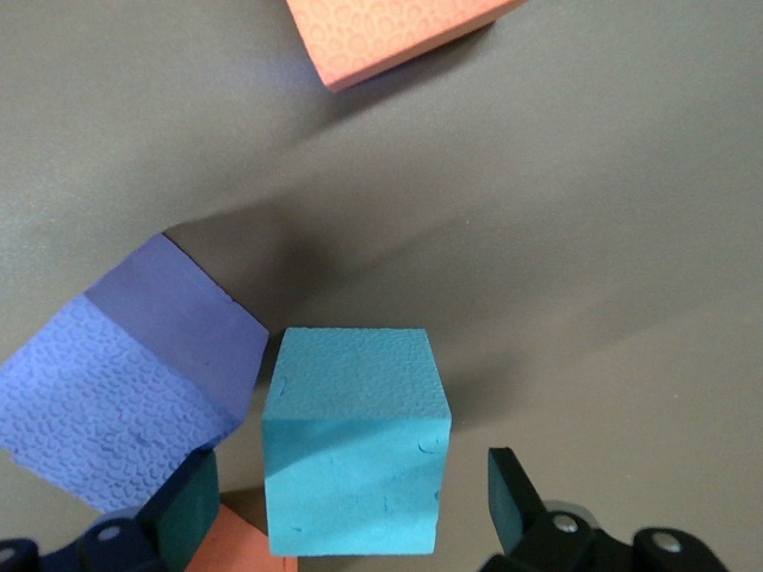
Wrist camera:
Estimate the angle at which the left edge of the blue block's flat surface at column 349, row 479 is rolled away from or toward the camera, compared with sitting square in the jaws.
Toward the camera by 1 degree
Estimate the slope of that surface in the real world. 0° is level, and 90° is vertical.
1 degree
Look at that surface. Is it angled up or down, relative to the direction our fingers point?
Down
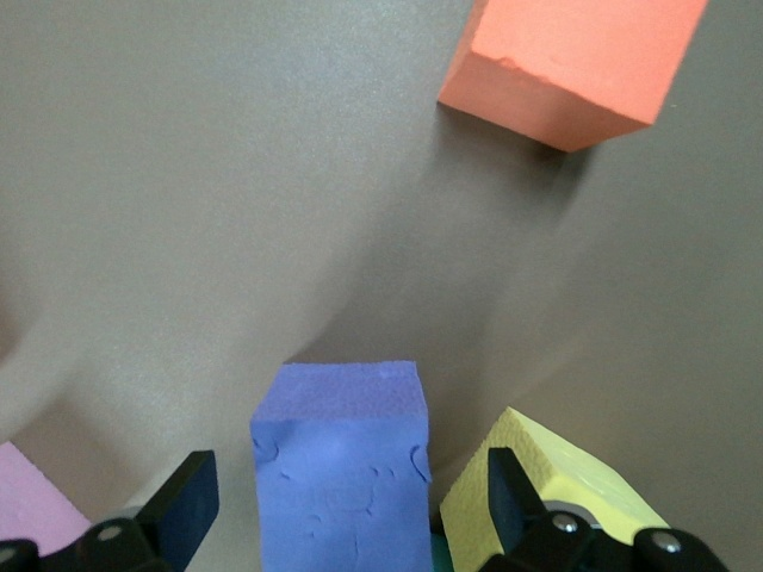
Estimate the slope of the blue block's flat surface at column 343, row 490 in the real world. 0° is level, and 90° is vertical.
1 degree
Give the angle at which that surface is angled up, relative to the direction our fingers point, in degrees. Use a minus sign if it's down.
0
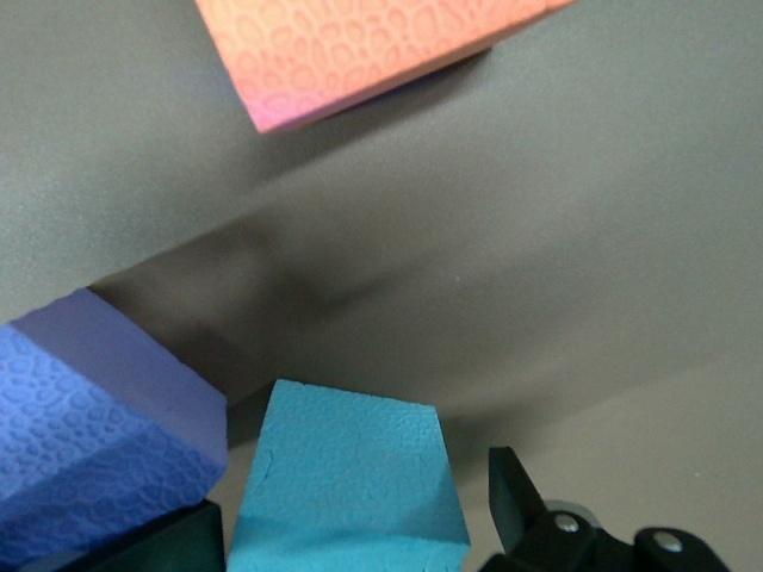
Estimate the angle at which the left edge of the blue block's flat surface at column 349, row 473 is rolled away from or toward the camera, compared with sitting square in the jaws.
Toward the camera by 14 degrees
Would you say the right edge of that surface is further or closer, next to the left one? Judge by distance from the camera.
Further
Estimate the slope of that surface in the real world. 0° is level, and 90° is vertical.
87 degrees
